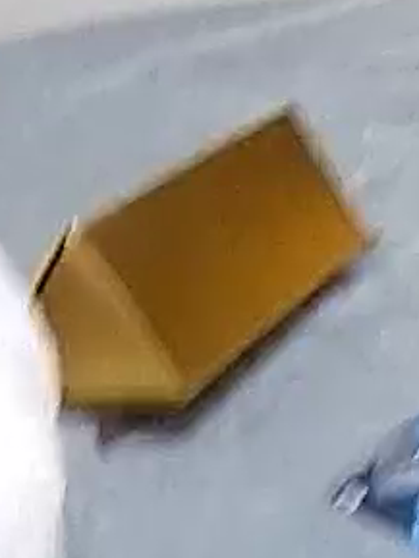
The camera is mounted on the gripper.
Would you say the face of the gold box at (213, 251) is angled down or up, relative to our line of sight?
Up.

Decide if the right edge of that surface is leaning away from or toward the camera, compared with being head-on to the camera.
Away from the camera.

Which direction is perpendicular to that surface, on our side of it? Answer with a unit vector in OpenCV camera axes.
x=0.70, y=-0.31, z=-0.65

